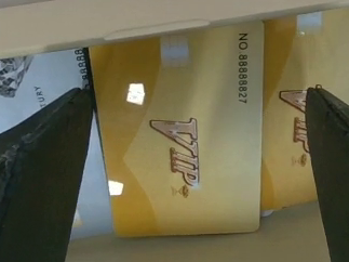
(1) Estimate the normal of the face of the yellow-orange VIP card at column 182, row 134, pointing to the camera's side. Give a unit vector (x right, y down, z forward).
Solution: [-0.01, 0.58, -0.81]
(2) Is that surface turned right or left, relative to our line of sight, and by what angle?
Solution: 0°
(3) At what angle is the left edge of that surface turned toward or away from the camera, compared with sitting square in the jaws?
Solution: 2° toward
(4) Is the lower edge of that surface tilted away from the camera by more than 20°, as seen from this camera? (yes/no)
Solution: Yes
